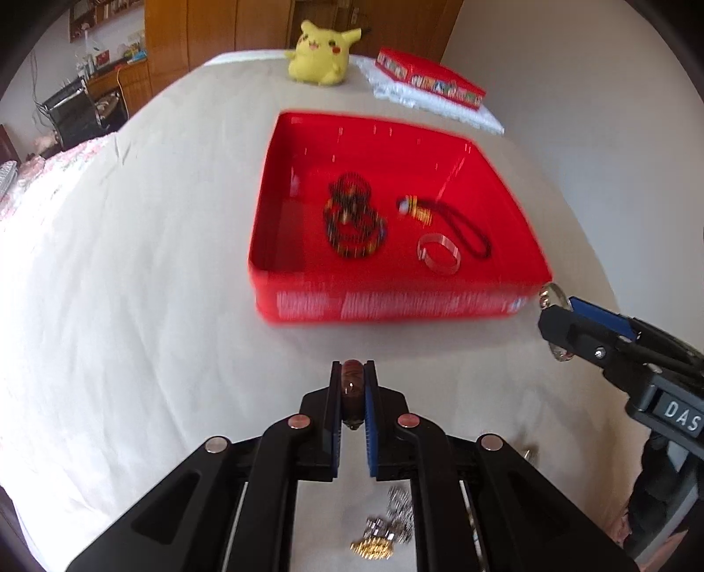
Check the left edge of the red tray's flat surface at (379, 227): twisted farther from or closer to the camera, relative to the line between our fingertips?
closer to the camera
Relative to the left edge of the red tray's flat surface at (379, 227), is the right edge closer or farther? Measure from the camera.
farther
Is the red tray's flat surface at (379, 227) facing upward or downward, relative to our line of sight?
upward
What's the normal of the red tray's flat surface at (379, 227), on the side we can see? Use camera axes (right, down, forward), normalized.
[0.18, -0.49, -0.85]
